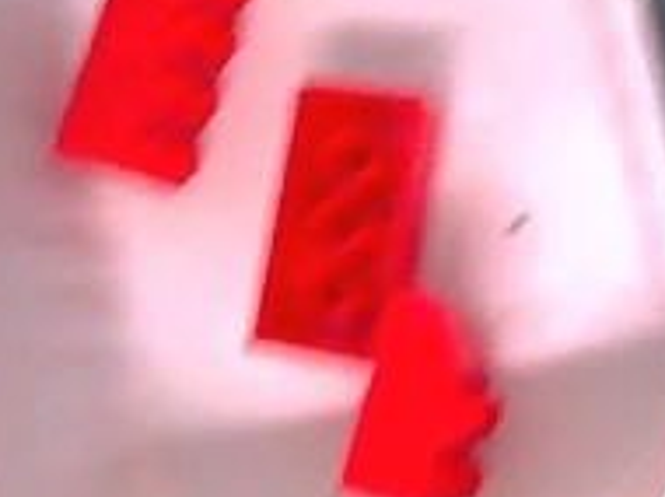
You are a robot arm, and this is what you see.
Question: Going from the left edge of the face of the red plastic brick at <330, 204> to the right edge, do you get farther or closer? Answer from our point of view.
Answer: Closer

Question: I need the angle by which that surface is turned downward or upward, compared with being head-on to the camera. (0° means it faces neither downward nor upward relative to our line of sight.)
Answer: Up by 6°

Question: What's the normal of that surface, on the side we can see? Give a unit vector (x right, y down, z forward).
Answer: (-0.36, -0.07, -0.93)

